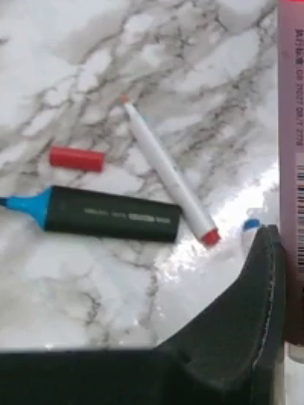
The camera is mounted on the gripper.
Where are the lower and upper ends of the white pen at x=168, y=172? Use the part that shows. x=214, y=244 and x=120, y=97
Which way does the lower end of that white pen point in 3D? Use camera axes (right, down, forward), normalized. [0.50, 0.83, -0.26]
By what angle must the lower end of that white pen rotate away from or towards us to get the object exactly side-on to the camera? Turn it away from us by 17°
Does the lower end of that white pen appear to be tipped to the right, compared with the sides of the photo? Yes
